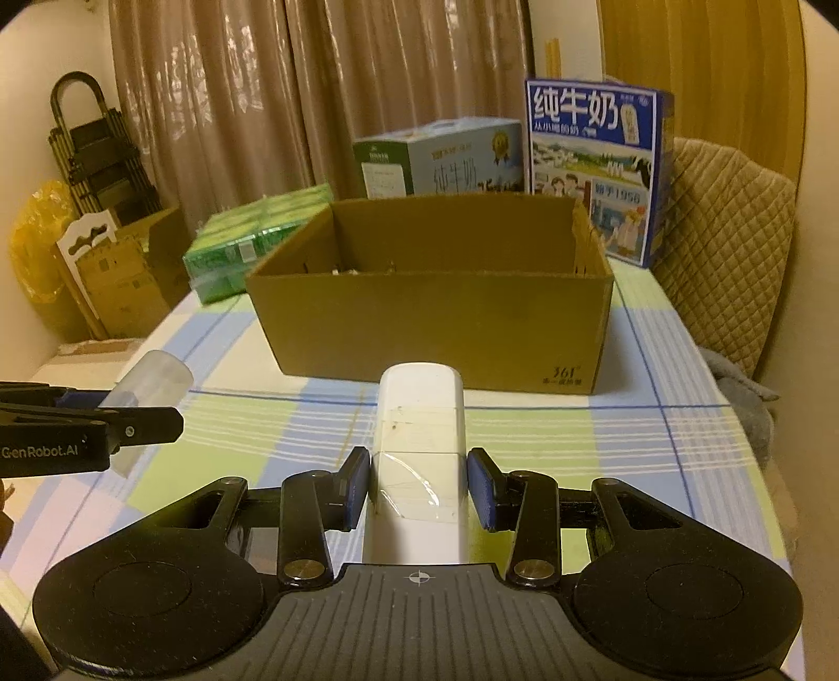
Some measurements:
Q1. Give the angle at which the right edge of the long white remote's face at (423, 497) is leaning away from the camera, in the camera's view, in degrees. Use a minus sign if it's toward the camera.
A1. 0

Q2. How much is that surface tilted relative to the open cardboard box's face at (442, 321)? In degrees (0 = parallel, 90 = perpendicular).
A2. 82 deg.

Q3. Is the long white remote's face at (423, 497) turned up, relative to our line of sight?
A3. Yes.

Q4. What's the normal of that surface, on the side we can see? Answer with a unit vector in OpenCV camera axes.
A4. (-0.02, -0.67, -0.74)

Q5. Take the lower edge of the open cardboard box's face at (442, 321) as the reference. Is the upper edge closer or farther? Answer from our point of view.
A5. Closer.

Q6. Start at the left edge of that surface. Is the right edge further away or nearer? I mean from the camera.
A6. Nearer.

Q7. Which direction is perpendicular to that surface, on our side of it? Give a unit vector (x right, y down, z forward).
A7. (-0.22, 0.63, -0.75)

